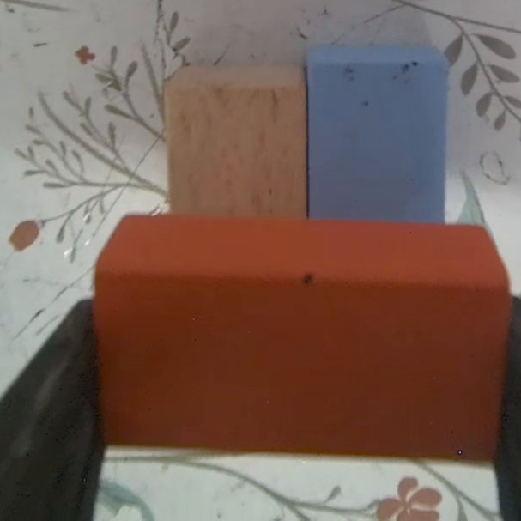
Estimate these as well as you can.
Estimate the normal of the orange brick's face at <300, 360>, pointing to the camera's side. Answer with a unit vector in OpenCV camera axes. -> [-0.10, 0.54, -0.84]
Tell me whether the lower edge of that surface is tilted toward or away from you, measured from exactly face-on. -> away from me
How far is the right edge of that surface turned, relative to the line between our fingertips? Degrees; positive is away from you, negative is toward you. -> -3
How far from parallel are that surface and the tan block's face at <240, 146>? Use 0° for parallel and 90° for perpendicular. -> 2°
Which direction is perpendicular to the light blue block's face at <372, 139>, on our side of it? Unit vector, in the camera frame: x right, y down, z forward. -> [-0.09, 0.50, -0.86]
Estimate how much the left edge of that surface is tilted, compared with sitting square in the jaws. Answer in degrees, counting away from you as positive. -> 2
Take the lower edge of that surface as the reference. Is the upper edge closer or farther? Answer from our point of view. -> closer
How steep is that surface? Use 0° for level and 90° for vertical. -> 1°
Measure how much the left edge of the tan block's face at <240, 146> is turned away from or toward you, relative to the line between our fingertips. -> 2° away from me
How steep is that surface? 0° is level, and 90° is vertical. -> 0°
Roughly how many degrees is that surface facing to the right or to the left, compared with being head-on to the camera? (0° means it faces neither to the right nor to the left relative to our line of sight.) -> 7° to the left
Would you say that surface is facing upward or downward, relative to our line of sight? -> downward
